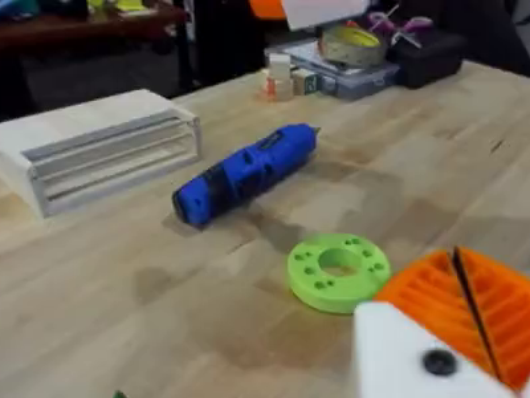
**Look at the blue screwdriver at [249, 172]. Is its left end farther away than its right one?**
No.

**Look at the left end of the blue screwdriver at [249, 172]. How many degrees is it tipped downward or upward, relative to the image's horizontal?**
32 deg downward.

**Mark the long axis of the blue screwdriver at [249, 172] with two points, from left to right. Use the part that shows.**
[178, 217] and [318, 129]

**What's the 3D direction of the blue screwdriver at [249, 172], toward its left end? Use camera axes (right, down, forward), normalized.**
x=-0.66, y=0.47, z=-0.59

